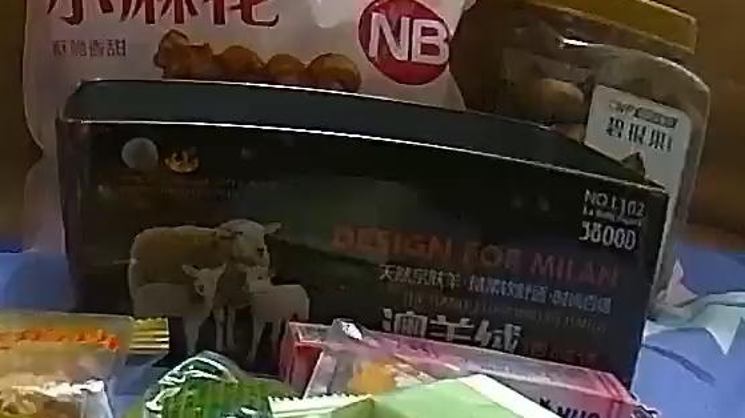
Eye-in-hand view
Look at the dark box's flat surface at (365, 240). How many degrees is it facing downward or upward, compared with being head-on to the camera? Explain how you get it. Normal (right, down, forward): x=0.20, y=0.23, z=-0.95
Result: Down by 16 degrees
